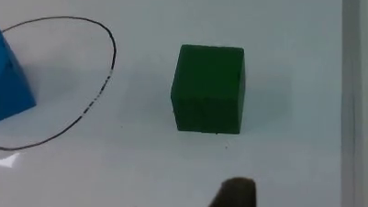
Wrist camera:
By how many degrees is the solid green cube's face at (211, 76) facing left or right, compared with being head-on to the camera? left by 6 deg
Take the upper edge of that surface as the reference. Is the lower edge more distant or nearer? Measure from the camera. nearer
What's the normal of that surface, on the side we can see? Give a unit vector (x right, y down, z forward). (-0.12, -0.57, -0.82)
